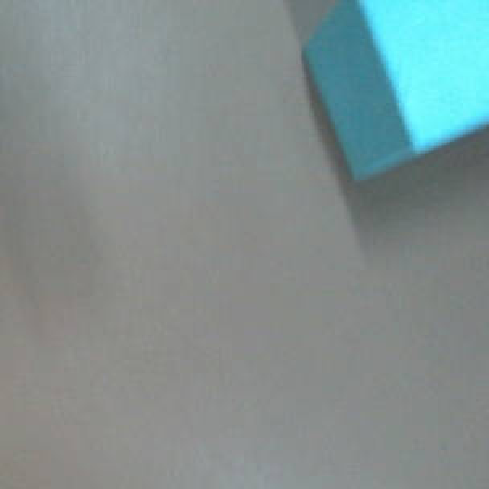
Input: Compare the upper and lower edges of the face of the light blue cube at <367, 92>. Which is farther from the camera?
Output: lower
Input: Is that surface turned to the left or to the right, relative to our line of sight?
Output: left
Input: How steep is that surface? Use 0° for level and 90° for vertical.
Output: 89 degrees
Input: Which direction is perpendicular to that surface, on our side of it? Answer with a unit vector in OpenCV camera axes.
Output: x=-0.91, y=0.38, z=-0.18
